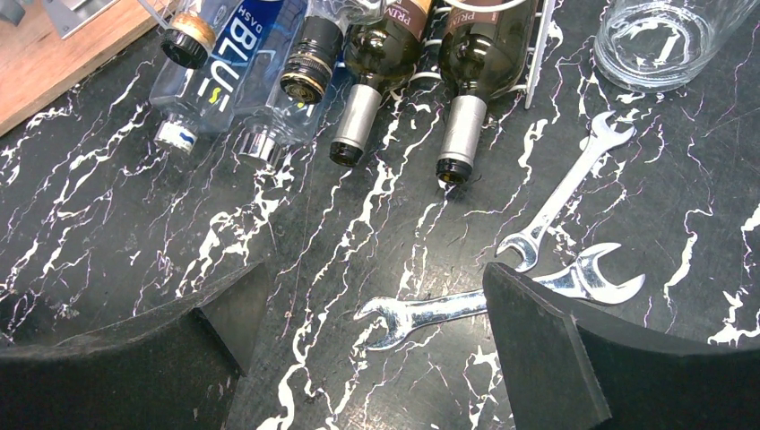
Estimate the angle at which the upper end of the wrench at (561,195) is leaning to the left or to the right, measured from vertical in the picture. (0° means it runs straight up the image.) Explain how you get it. Ends: upper (620,115); lower (508,265)
Result: 37 degrees to the right
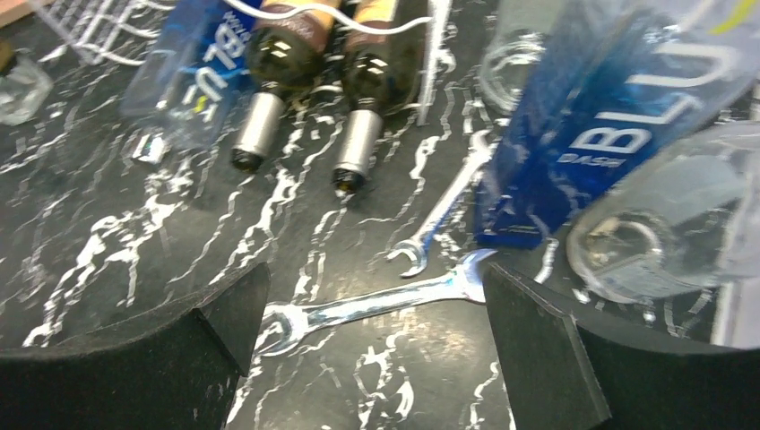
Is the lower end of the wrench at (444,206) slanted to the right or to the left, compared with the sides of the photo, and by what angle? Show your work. Ends: lower (397,274); upper (493,134)
Result: 35 degrees to the left
